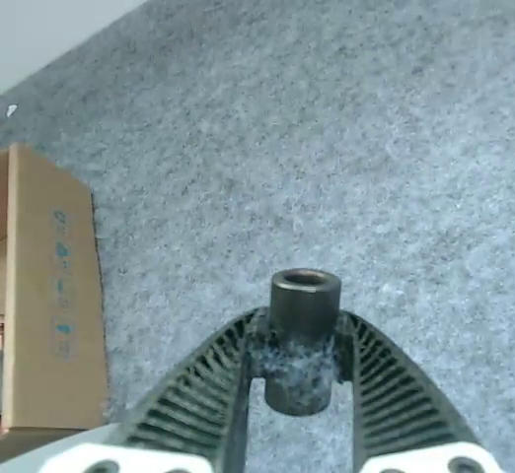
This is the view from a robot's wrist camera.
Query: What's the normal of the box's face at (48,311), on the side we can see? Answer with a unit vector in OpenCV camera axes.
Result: (0.85, -0.45, -0.27)
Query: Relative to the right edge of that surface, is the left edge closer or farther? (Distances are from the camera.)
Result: closer
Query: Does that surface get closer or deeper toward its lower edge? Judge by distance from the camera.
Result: closer
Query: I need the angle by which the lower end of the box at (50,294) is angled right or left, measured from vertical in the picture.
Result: right by 3°
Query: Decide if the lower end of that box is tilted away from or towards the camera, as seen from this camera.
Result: towards
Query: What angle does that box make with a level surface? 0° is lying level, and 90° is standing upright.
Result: 1°
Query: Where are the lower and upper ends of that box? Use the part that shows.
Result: (58,448) and (44,146)
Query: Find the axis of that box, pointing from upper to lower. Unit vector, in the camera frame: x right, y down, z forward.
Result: (0.26, 0.80, -0.54)
